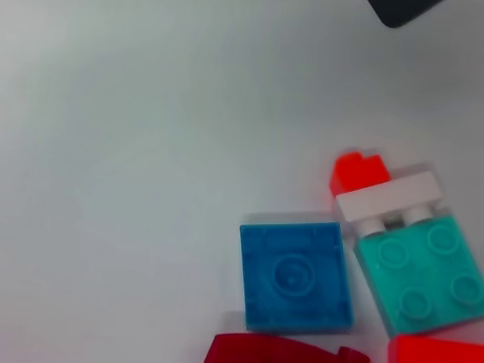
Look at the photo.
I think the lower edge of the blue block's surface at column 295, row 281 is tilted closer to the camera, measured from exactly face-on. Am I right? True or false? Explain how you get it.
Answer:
Normal (right, down, forward): [0.00, -0.39, -0.92]
Result: True.
